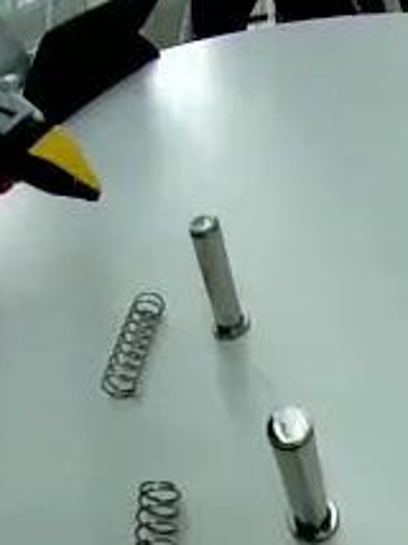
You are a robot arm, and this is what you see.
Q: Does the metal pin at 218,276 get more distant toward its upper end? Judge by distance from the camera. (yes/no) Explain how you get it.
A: Ends: upper 201,215; lower 236,338
Axis, lower to upper (right, down, forward): x=-0.26, y=-0.76, z=-0.60
Result: No.
